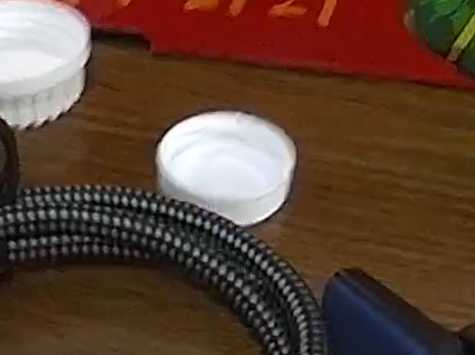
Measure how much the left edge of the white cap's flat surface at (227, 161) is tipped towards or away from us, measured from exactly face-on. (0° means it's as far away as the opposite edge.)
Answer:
4 degrees towards us.
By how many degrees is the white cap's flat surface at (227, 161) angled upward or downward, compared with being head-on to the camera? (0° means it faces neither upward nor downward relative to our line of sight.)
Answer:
47 degrees upward.
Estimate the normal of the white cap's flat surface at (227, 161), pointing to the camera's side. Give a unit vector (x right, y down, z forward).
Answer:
[0.06, -0.72, -0.69]
